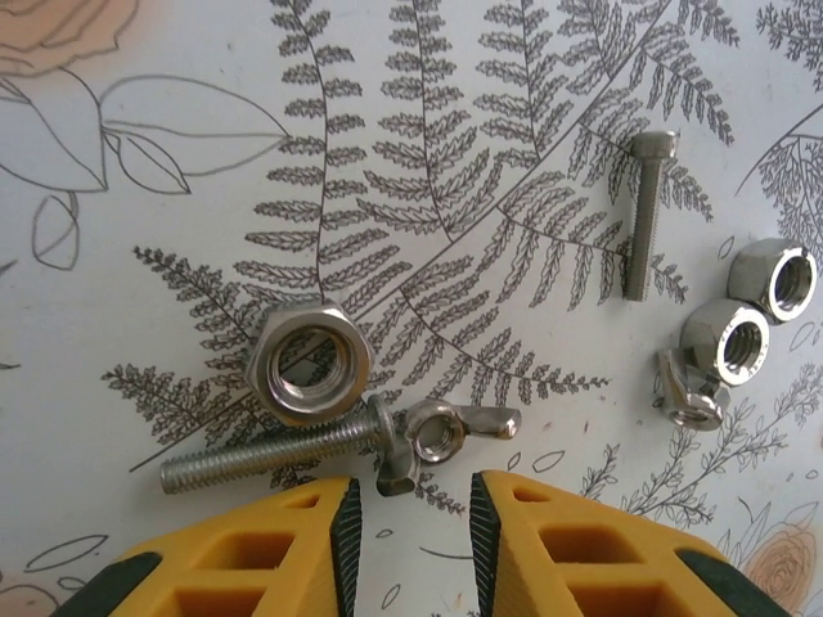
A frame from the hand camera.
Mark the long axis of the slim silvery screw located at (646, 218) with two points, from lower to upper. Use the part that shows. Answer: (636, 300) and (656, 131)
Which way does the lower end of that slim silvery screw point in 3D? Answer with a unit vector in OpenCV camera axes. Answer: (-0.01, 0.97, 0.25)
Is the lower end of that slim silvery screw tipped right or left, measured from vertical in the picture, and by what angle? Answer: Left by 7 degrees
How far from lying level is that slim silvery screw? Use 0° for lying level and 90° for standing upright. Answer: 4 degrees
